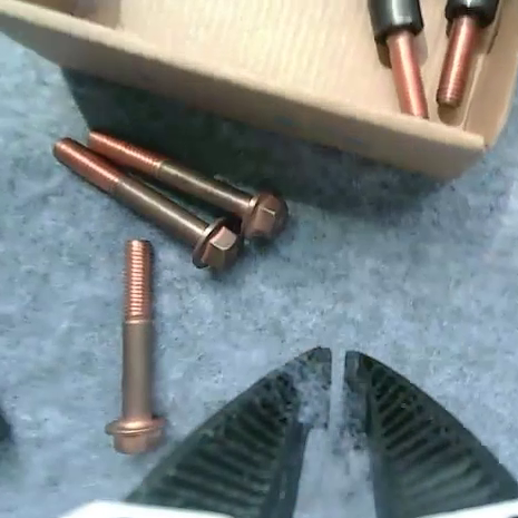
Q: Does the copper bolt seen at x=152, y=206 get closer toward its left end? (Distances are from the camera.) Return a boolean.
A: False
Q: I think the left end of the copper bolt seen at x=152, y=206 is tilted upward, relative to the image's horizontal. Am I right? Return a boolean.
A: True
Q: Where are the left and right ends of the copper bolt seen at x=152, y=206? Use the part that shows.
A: x=55, y=144 and x=236, y=259
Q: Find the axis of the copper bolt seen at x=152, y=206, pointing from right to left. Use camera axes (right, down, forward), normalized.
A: (-0.79, -0.51, 0.34)
